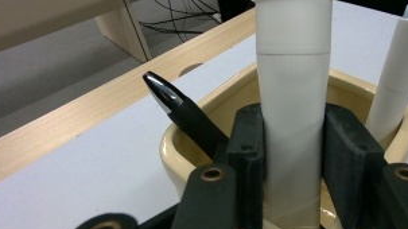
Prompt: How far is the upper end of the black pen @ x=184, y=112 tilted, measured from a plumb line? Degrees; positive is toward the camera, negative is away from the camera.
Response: -25

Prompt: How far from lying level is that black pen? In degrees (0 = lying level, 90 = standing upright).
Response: 56 degrees

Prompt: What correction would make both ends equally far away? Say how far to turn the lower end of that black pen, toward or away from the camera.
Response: turn it toward the camera by 13 degrees

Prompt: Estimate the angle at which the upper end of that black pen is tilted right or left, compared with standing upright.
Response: left by 26 degrees

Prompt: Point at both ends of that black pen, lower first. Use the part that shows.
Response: x=221, y=150 and x=145, y=72

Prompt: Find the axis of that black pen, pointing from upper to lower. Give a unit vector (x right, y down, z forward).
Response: [0.65, 0.71, 0.27]

